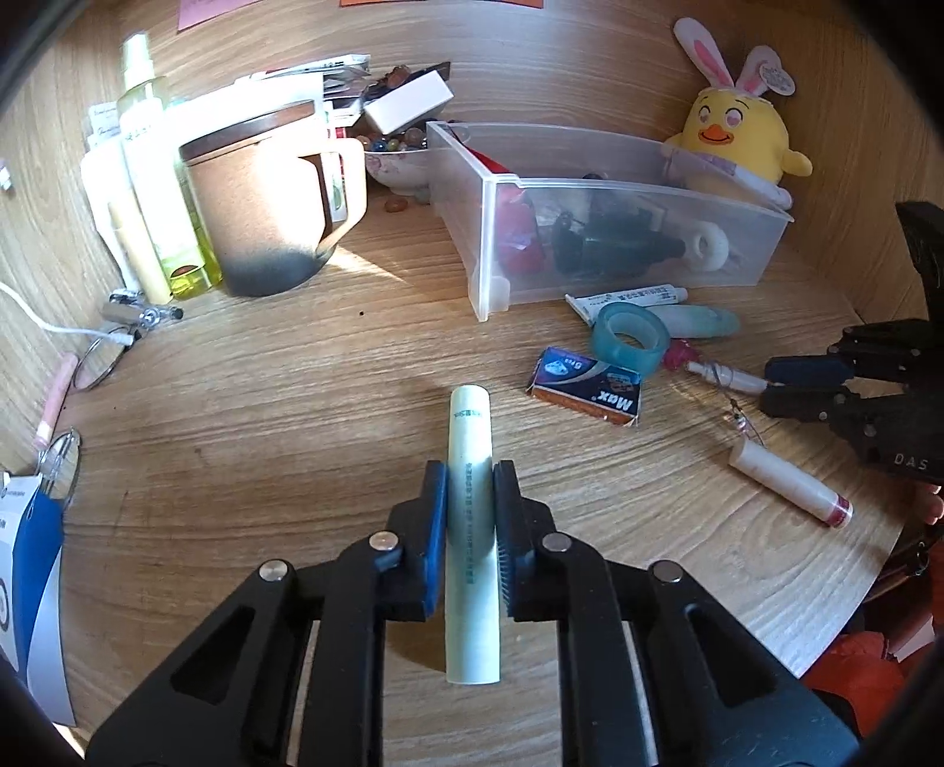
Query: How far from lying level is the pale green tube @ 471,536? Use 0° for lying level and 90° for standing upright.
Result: 3°
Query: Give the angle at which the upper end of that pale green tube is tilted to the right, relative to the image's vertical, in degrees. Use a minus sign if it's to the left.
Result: -1
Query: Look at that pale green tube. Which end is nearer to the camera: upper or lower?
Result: the lower end
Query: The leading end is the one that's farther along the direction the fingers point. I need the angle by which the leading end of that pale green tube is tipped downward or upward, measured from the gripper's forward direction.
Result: 37° upward
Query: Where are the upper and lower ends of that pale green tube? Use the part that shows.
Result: 468,386 and 474,683
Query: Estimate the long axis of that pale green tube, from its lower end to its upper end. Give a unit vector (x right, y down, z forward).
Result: [-0.02, -0.79, 0.61]
